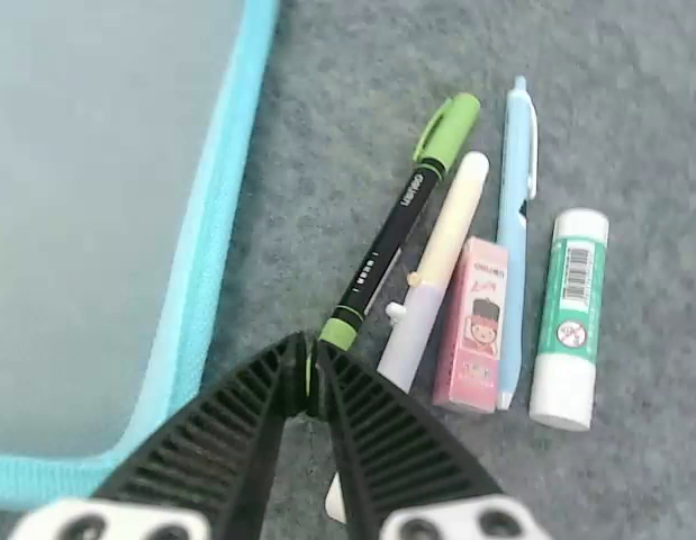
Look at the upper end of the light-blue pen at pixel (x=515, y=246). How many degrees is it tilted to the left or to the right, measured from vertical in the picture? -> to the right by 2°
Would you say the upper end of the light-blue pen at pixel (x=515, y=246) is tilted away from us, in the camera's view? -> yes
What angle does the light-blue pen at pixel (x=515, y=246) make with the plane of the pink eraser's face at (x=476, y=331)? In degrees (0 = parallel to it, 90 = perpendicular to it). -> 3°
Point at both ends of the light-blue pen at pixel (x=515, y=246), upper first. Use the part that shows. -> (x=522, y=76) and (x=509, y=410)
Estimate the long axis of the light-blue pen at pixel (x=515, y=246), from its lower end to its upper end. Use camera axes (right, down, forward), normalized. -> (0.17, -0.89, 0.42)
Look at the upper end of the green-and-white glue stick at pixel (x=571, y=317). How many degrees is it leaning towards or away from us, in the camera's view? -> away from us by 22°
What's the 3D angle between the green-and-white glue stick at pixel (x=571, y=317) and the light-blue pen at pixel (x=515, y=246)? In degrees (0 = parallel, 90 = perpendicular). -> 7°
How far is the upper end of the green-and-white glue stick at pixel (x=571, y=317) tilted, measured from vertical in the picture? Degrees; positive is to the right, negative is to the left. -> 7
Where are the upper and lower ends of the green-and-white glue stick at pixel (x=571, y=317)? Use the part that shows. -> (x=584, y=208) and (x=558, y=428)
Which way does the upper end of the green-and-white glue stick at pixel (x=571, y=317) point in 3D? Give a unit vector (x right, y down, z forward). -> (0.27, -0.90, 0.36)
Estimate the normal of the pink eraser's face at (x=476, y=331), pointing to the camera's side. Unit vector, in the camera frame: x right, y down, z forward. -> (0.22, -0.34, -0.91)
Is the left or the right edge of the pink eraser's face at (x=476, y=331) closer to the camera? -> the left edge
